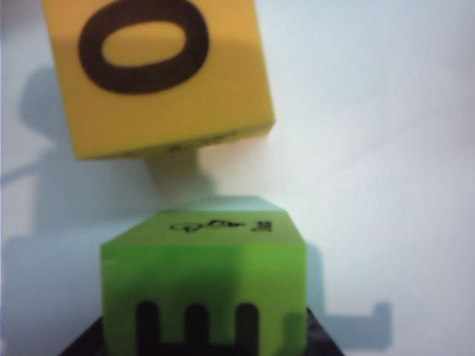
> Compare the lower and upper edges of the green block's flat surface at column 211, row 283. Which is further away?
lower
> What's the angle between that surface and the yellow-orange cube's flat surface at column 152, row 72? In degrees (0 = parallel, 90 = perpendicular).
1°
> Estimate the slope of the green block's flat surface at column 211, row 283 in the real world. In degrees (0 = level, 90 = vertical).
1°
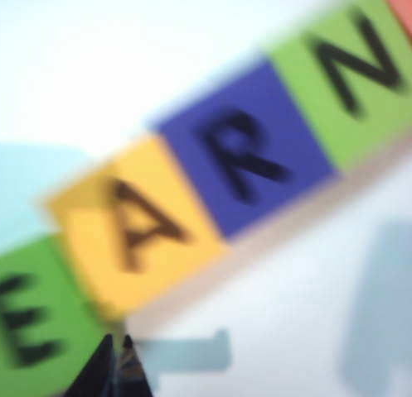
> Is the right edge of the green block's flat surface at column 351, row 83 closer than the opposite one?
nope
